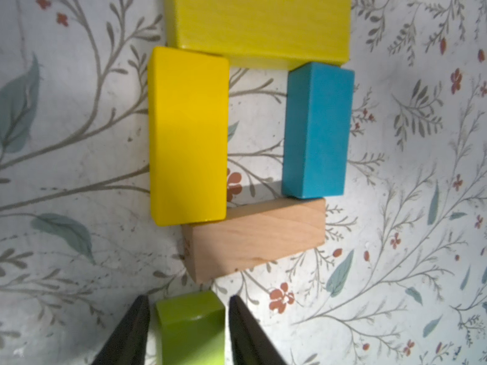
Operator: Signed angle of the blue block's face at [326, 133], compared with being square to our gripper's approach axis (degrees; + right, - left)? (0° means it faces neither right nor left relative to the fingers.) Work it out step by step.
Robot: Normal (right, down, forward): (0.55, 0.12, -0.82)
Fingers: (-0.23, -0.44, 0.87)
Result: 20
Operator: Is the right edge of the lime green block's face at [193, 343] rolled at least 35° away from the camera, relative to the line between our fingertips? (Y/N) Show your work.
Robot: Normal (right, down, forward): (0.55, 0.09, -0.83)
Line between the fingertips: (0.97, 0.00, 0.26)
Result: N
